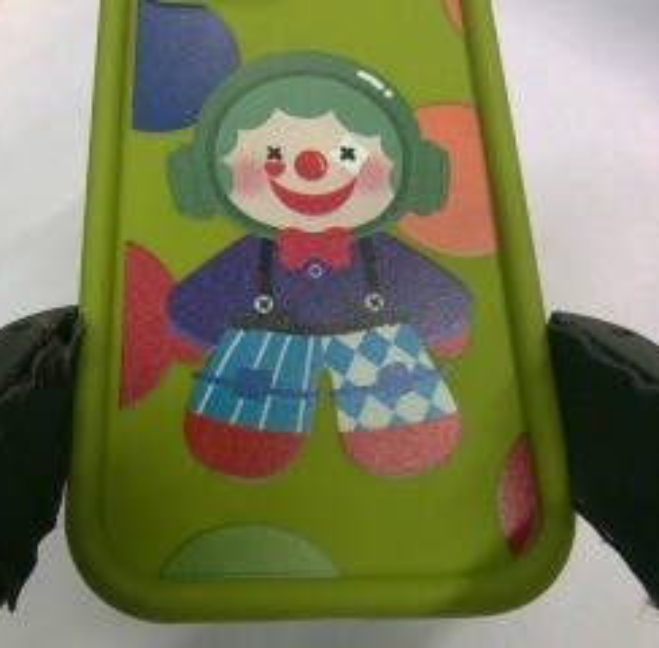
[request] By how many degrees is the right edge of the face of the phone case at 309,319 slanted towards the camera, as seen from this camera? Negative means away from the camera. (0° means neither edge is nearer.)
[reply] -7
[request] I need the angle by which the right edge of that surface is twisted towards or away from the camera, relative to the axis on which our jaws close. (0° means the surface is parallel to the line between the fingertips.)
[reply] away from the camera by 2°
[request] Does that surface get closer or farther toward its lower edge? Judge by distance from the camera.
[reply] closer
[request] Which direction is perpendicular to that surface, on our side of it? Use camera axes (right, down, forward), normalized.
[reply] (0.15, -0.29, -0.94)
